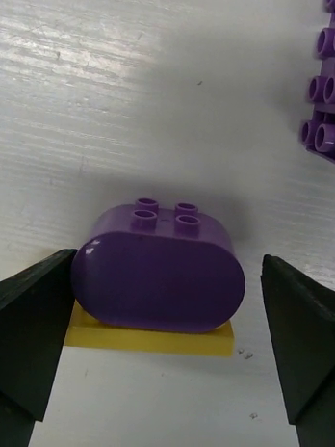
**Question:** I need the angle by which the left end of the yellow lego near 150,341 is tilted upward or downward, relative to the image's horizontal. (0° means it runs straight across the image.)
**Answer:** 5 degrees upward.

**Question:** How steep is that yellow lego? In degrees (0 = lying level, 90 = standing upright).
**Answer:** 8 degrees.

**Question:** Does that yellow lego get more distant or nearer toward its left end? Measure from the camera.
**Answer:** Nearer.

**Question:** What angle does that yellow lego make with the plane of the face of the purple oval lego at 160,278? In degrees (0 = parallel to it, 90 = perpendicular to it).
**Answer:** 5 degrees.

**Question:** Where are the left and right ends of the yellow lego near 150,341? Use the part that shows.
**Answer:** 66,333 and 233,348

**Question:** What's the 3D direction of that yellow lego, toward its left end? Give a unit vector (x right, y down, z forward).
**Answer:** (-0.97, -0.15, -0.18)

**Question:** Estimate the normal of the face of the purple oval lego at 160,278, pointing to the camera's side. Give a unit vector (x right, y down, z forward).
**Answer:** (0.05, 0.26, -0.96)

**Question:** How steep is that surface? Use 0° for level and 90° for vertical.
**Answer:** 6 degrees.

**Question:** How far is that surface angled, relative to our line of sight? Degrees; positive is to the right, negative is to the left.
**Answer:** 2

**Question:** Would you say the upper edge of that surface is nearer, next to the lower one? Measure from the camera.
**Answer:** Yes.

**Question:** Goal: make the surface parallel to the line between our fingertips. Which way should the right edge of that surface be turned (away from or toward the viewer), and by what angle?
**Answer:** Turn it 6 degrees toward the viewer.

